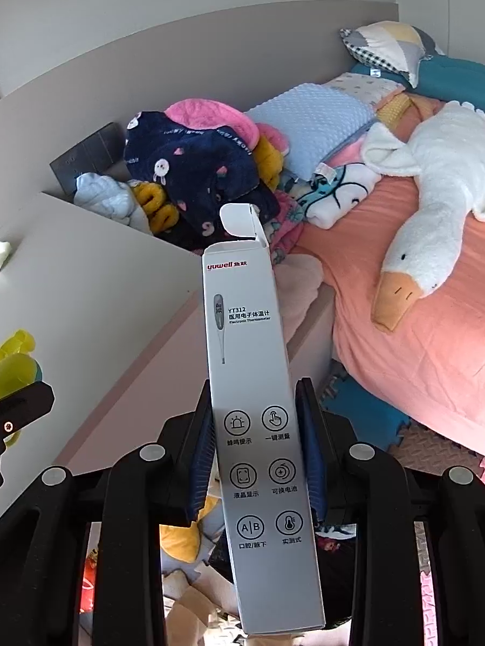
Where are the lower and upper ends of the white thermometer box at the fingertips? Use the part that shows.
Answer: 285,636 and 231,205
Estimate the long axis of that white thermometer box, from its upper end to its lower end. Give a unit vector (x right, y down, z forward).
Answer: x=0.10, y=0.92, z=-0.38
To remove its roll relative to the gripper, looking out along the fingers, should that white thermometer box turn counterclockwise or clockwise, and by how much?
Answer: Turn it 9° clockwise
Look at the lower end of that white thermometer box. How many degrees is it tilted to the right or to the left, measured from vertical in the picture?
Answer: 7° to the right
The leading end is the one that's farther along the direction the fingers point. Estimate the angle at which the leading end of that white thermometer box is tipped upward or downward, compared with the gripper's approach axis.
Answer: 50° upward
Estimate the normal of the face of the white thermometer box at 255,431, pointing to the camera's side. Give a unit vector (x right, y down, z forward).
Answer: x=-0.03, y=-0.38, z=-0.93
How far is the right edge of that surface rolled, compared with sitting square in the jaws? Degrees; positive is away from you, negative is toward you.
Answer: 1
